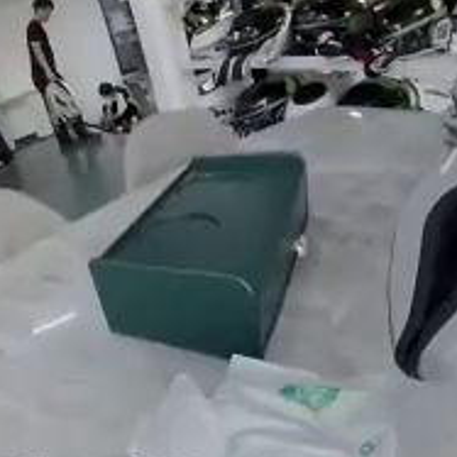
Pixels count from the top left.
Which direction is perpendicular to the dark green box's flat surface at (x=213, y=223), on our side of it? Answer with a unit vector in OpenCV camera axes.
[-0.08, -0.88, -0.46]
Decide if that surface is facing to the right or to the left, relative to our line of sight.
Left
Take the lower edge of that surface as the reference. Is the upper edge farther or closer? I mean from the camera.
Farther
